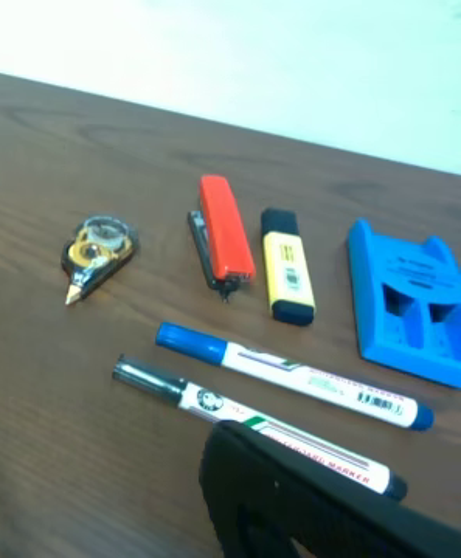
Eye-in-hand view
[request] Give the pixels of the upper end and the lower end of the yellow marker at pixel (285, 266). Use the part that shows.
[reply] (276, 207) and (295, 325)
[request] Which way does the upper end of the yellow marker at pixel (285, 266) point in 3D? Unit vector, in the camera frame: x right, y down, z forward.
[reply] (-0.02, -0.67, 0.75)
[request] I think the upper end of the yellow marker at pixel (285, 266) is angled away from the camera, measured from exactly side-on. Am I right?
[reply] Yes.
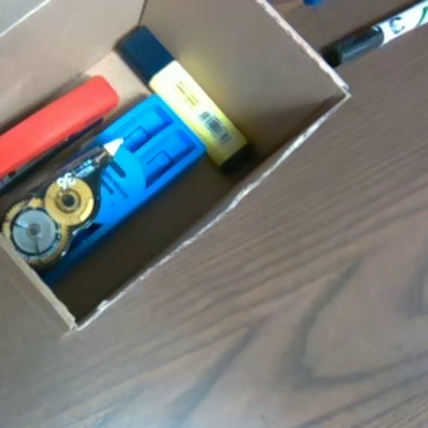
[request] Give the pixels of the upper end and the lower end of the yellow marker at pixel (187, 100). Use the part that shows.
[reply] (128, 37) and (245, 163)
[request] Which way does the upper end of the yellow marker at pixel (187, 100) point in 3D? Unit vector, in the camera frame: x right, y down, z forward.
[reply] (-0.66, -0.75, 0.01)
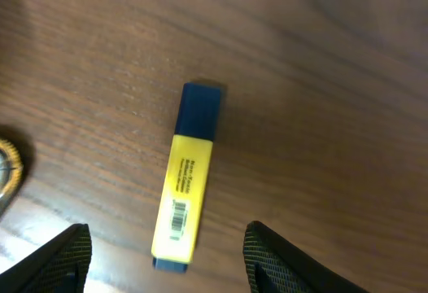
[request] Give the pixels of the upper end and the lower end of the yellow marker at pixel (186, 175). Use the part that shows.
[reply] (203, 85) and (168, 271)
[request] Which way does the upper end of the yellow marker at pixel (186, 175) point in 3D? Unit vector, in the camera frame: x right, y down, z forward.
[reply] (0.18, -0.98, 0.06)
